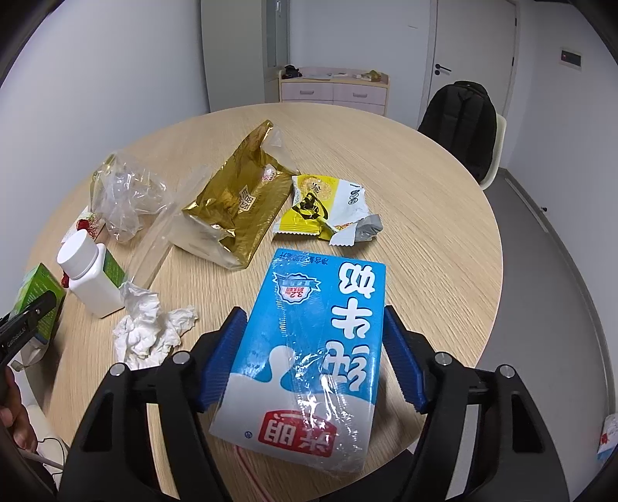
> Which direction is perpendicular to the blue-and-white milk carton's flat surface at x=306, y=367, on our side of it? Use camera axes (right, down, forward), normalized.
(-0.05, -0.68, -0.73)
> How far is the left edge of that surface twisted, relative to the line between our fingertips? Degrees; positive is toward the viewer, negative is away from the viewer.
-2
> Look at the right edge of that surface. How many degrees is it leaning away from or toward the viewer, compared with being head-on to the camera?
toward by 4 degrees
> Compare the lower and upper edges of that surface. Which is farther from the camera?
upper
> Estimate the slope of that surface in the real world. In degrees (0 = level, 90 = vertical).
1 degree
